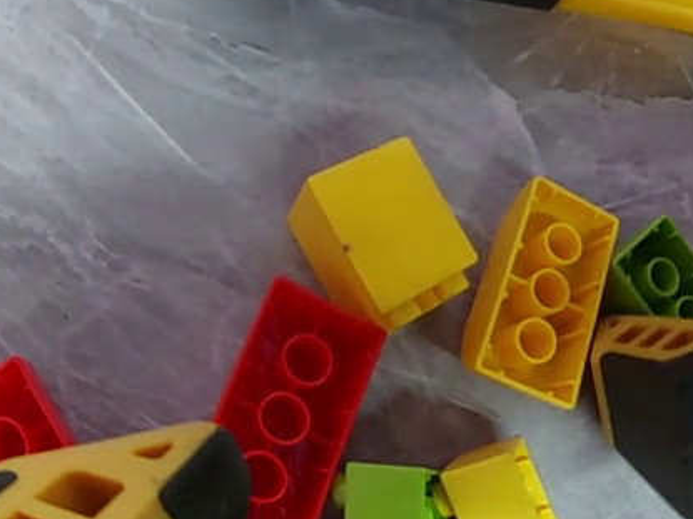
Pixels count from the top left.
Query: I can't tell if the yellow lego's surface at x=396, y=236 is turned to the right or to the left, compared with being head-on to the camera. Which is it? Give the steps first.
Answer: Normal (right, down, forward): (0.25, -0.26, -0.93)
Result: right
